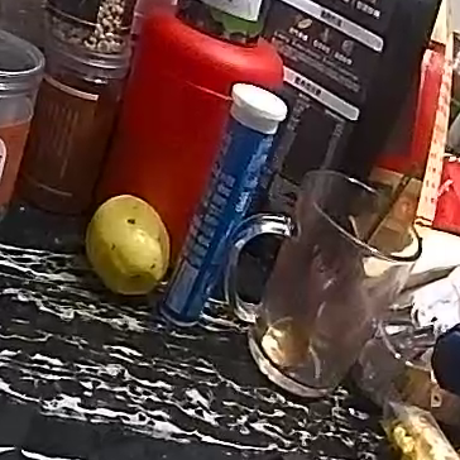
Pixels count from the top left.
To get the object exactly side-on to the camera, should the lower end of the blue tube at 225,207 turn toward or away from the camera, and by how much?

turn it toward the camera by 24 degrees

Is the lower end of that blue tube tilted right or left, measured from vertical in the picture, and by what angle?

left by 21 degrees

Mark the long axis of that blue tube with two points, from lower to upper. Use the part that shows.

175,322 and 266,88

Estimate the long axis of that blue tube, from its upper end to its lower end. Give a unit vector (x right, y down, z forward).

(-0.38, 0.82, 0.42)

